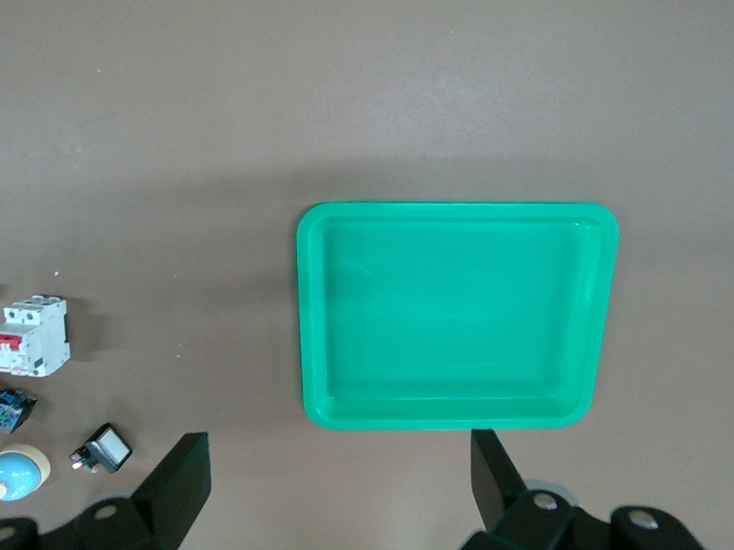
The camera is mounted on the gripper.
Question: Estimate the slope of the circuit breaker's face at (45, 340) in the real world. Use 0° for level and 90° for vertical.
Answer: 88°

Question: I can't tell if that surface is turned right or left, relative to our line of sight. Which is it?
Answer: Right

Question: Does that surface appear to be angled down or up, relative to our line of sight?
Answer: Down

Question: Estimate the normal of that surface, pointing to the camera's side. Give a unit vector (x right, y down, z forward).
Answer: (0.99, 0.10, 0.00)

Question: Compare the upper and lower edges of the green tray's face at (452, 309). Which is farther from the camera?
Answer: The lower edge

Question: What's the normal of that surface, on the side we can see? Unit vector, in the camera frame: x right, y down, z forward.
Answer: (0.00, 0.28, -0.96)

